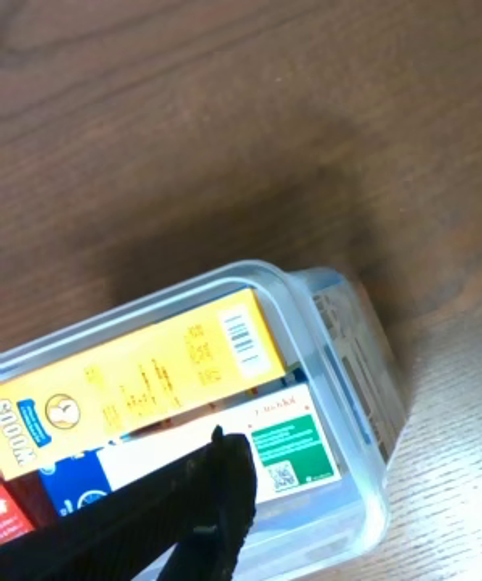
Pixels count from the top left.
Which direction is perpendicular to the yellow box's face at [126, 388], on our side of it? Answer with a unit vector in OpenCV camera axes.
(-0.48, 0.16, -0.86)
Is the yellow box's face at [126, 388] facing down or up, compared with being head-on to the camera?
down
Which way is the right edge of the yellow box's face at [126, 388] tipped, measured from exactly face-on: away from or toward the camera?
toward
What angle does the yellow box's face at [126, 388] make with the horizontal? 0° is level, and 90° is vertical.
1 deg
